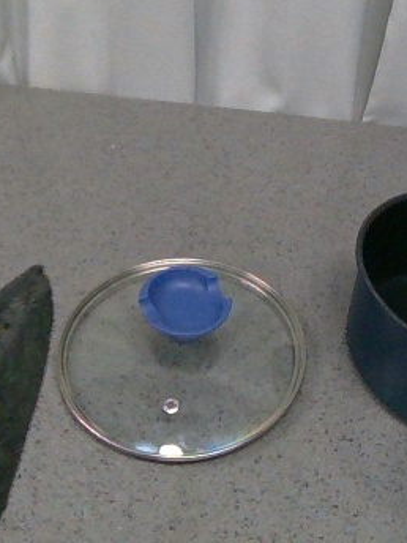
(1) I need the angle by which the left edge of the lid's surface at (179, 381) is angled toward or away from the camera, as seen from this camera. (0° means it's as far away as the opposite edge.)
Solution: 0°.
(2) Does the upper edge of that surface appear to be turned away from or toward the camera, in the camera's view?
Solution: Away from the camera.
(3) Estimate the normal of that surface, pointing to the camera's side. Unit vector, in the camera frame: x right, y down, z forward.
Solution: (0.02, -0.74, -0.67)
